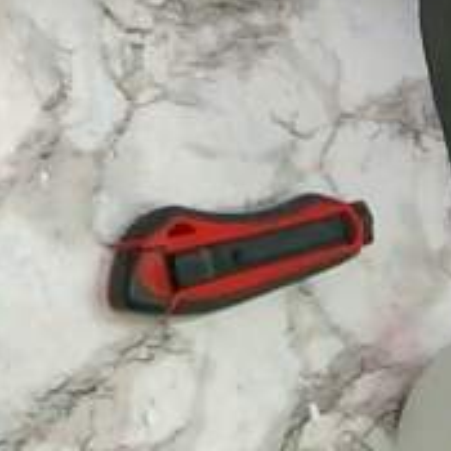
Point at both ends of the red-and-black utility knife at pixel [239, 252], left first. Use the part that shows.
[106, 282] and [372, 223]
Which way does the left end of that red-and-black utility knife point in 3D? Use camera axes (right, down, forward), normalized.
[-0.67, 0.13, -0.73]
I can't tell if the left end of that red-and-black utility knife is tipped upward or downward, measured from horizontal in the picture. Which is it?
downward
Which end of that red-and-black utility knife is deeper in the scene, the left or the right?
the right end
